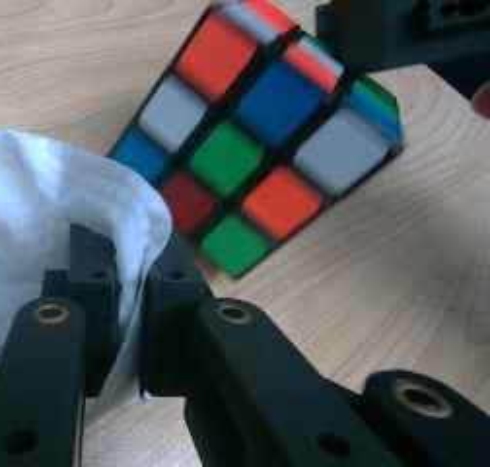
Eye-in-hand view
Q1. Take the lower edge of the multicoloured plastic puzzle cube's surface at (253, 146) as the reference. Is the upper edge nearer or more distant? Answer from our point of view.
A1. nearer

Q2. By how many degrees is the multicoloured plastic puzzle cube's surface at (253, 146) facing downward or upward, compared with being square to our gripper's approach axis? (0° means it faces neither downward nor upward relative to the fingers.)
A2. 10° downward

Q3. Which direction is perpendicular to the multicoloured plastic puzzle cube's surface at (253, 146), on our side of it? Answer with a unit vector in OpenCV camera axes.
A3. [-0.15, 0.41, -0.90]

